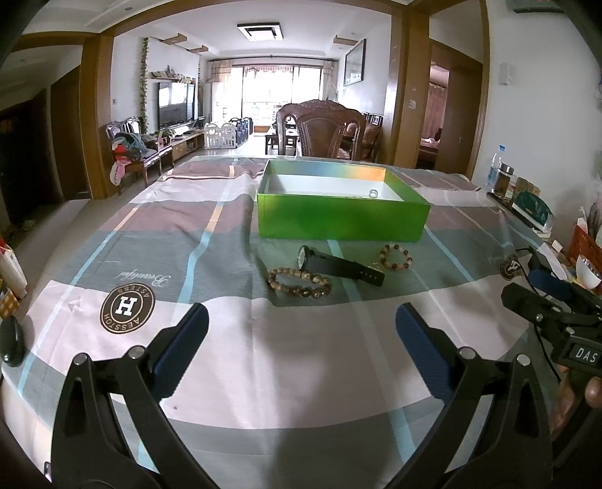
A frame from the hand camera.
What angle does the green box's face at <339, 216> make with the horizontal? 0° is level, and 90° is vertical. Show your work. Normal (right, down, forward): [0.05, 0.60, -0.80]
Up: [0.07, -0.82, -0.57]
Result: 88°
